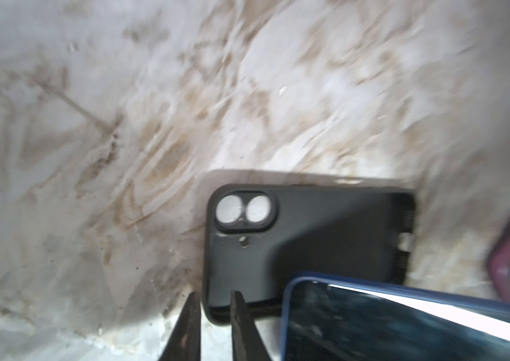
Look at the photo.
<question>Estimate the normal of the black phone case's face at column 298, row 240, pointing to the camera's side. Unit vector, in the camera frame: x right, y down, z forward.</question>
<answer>x=0.42, y=0.08, z=-0.90</answer>
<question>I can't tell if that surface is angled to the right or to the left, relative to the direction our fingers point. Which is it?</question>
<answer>Right</answer>
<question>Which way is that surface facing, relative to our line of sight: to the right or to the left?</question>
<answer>Right</answer>
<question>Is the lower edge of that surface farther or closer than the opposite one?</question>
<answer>Farther</answer>
